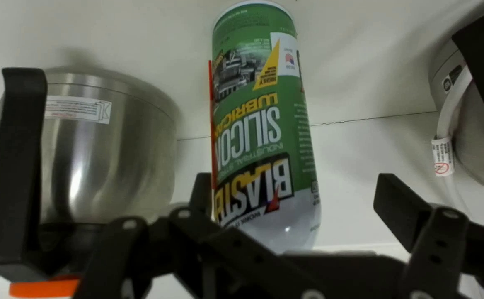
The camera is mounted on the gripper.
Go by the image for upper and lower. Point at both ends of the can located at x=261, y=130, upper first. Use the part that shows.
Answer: x=247, y=1 and x=275, y=253
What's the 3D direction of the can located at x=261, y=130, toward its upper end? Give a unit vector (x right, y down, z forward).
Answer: (-0.08, -0.93, 0.35)
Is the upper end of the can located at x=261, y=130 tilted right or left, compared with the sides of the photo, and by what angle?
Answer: left by 6 deg
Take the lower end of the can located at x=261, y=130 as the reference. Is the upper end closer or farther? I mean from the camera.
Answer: farther
